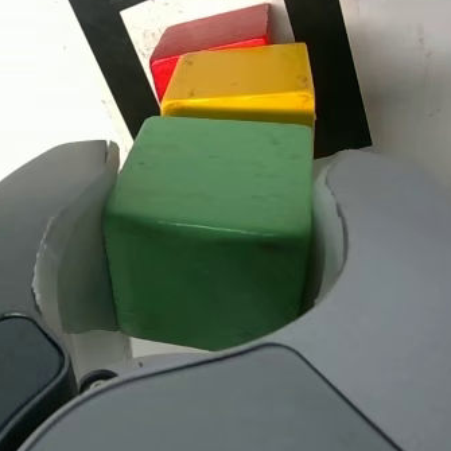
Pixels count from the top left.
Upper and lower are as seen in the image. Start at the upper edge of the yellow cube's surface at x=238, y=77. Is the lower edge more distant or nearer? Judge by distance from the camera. Nearer.
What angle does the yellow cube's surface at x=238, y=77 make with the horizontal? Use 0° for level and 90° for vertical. 86 degrees.
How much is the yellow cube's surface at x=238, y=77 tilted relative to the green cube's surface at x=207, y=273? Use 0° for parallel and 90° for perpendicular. 87 degrees.
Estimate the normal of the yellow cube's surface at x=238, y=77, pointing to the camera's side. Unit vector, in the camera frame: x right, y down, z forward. [-0.06, -0.76, -0.64]
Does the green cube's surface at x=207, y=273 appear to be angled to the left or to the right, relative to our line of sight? Left.
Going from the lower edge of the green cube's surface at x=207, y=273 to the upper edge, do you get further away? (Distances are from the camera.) No.
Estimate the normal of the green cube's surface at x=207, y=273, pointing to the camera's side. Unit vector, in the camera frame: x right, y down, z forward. [-0.12, 0.60, -0.79]
